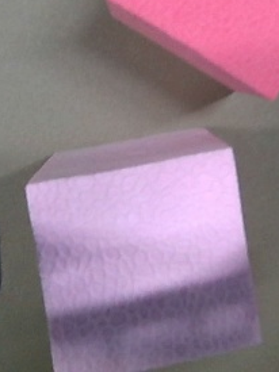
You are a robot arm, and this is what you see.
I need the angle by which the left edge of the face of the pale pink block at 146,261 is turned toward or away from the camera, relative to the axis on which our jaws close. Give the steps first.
Normal (right, down, forward): x=0.04, y=0.22, z=-0.98
Line between the fingertips: x=1.00, y=-0.01, z=-0.10
Result: toward the camera by 8°
